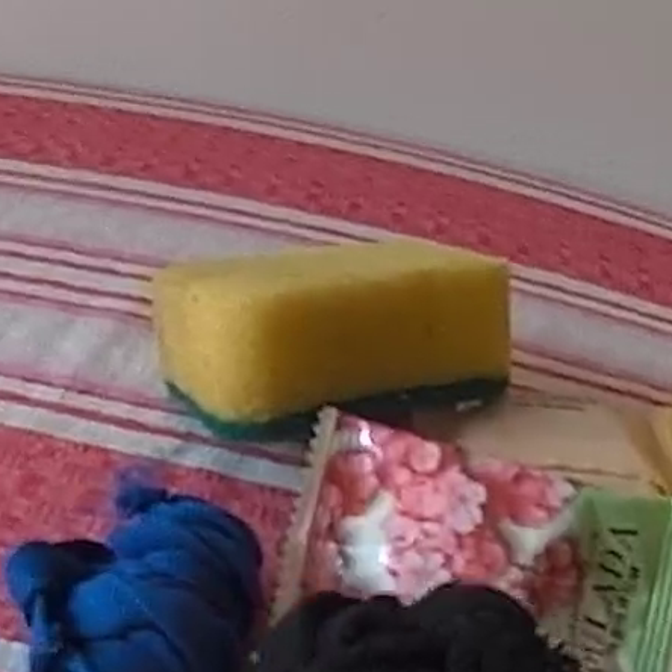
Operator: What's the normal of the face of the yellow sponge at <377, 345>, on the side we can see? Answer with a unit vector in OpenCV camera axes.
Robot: (0.44, 0.06, -0.90)
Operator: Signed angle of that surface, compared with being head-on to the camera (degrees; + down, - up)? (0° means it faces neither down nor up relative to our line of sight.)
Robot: 5
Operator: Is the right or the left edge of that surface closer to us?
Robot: left
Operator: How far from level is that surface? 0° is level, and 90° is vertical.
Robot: 57°
